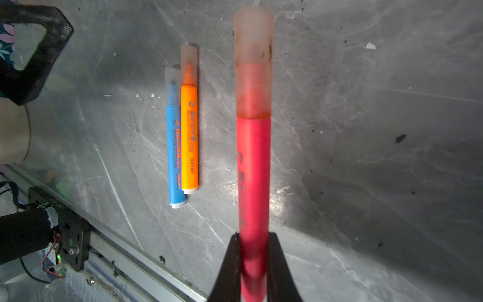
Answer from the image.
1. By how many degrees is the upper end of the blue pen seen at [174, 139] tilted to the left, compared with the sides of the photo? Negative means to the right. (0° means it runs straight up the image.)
1
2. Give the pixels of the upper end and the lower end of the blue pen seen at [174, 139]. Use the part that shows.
[173, 67] and [175, 208]
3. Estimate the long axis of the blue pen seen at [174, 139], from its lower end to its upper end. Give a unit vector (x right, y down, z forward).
[-0.02, -1.00, -0.03]
